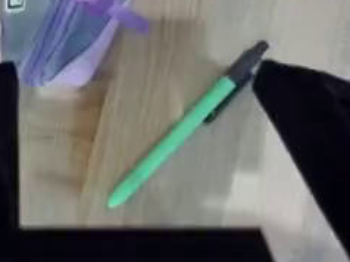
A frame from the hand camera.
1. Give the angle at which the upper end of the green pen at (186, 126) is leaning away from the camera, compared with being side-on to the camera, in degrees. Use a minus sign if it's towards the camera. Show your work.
Ends: upper (268, 44); lower (108, 205)
Axis, lower to upper (right, down, forward): (0.70, -0.72, 0.03)
Result: 3
